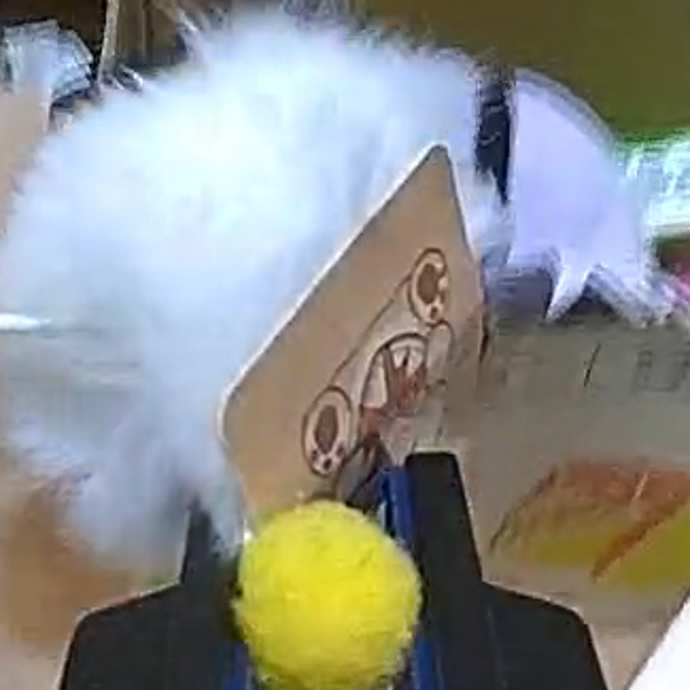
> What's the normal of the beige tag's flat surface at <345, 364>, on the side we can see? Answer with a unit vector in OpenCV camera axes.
(0.86, 0.21, -0.47)
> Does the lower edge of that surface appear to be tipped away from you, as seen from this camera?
Yes.
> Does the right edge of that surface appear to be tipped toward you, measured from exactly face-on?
No.
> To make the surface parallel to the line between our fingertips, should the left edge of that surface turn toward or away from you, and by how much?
Turn it away from me by 58 deg.
